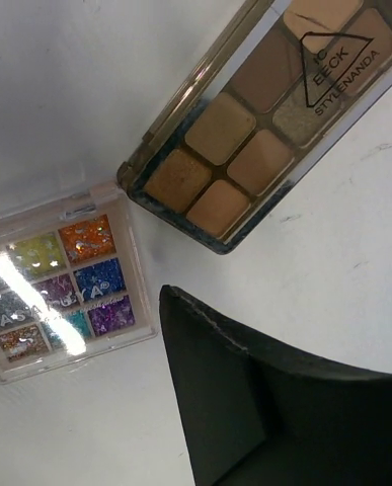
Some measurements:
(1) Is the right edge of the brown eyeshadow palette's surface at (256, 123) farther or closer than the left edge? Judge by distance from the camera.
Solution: farther
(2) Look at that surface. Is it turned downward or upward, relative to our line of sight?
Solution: down
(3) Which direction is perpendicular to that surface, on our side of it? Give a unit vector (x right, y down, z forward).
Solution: [0.38, 0.51, -0.77]
